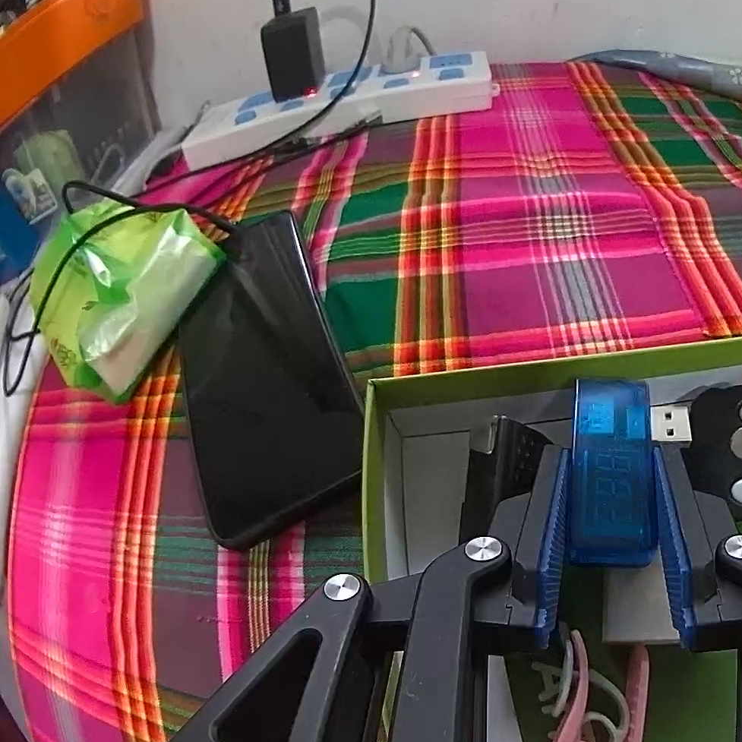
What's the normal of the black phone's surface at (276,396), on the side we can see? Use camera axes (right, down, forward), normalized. x=-0.29, y=-0.53, z=-0.80
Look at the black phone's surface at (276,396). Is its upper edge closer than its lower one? no
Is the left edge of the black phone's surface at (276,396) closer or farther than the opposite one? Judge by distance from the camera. farther
